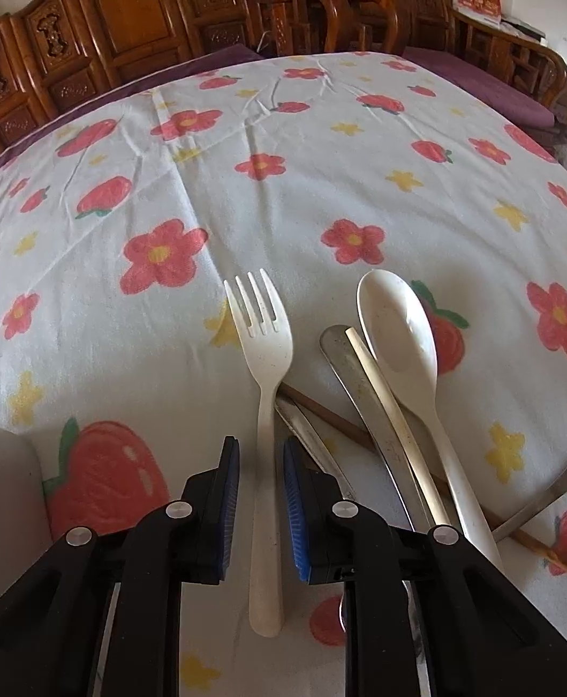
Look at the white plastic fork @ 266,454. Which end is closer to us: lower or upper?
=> The lower end.
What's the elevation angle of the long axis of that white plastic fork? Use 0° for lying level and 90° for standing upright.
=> 1°.
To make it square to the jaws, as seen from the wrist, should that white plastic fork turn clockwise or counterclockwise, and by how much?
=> 0°.
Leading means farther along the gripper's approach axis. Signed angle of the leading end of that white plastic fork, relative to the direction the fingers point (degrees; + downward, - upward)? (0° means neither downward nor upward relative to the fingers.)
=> -53
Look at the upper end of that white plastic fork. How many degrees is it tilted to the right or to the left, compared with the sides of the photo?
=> 0°.
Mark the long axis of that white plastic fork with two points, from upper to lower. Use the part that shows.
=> 266,268 and 265,637
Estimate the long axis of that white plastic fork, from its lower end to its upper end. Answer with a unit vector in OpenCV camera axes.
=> [-0.02, -0.91, 0.41]
